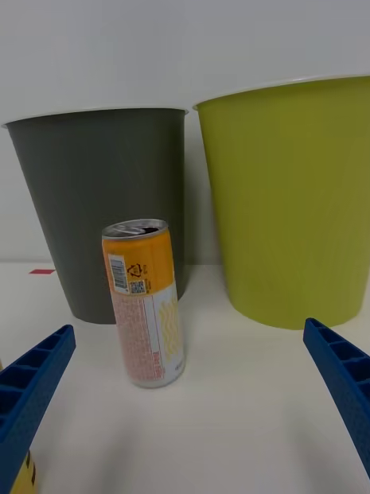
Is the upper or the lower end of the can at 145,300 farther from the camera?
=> the lower end
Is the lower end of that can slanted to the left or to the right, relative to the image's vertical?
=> right
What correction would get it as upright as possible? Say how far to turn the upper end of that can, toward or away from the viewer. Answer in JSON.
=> {"turn": "toward", "degrees": 1}
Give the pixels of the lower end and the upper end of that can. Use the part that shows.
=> 158,387 and 134,220
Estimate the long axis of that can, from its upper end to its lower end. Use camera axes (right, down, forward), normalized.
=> x=0.09, y=0.95, z=0.30
